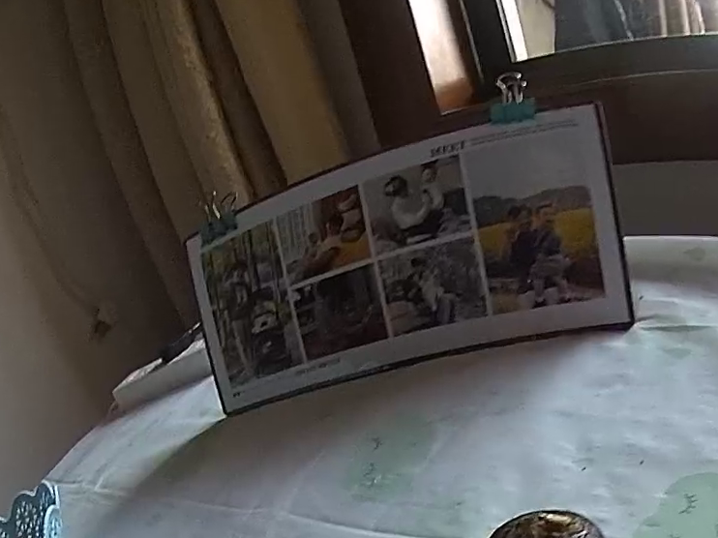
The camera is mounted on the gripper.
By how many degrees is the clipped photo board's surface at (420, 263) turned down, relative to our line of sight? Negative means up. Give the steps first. Normal (right, down, forward): [-0.44, 0.00, -0.90]
Result: -1
